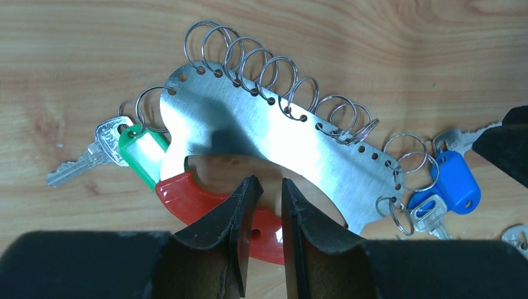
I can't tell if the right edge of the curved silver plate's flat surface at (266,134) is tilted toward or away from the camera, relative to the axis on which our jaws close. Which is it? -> Away.
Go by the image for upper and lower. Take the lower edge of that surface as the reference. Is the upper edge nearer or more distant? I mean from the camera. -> Nearer.
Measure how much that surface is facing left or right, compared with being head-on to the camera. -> Right by 9 deg.
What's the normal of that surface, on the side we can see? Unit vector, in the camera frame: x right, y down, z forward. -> (0.15, 0.20, -0.97)
